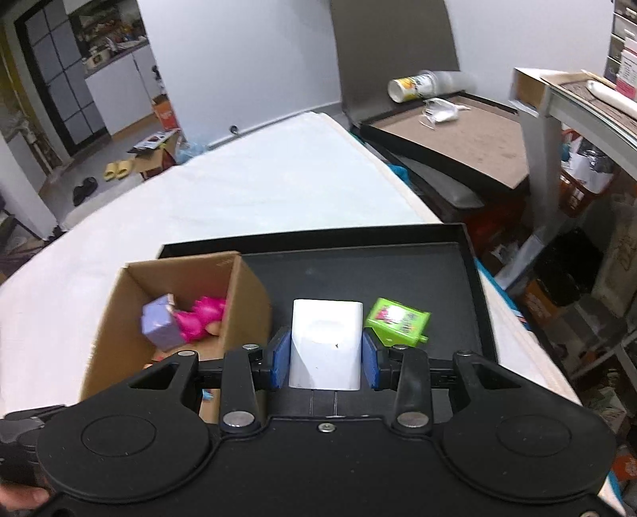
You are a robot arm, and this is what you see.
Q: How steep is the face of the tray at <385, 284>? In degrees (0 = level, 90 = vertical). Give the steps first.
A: Normal (right, down, forward): (-0.16, -0.58, -0.80)
Up: (-0.16, -0.62, -0.77)
Result: 2 deg.
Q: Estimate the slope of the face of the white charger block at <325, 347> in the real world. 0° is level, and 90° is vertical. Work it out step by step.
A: Normal (right, down, forward): (-0.07, -0.32, -0.94)
Up: (-0.16, -0.62, -0.77)
Result: 20 deg.
